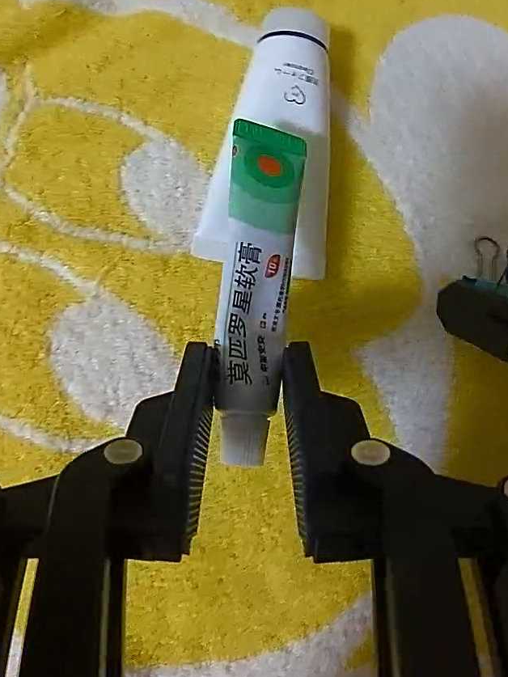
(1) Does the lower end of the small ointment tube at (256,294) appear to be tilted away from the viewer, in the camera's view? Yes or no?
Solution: No.
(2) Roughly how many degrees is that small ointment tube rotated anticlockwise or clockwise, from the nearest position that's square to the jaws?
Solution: Clockwise by 5 degrees.
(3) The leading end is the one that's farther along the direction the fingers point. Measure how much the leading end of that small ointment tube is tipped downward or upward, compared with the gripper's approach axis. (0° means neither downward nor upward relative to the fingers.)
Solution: Up by 55 degrees.
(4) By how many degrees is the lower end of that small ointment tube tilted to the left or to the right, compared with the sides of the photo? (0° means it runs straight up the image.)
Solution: Left by 4 degrees.
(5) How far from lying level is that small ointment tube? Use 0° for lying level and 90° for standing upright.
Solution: 1 degree.
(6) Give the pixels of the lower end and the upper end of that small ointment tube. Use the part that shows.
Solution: (243,466) and (269,121)
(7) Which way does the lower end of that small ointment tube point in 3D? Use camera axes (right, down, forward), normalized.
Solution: (-0.07, 0.99, -0.12)
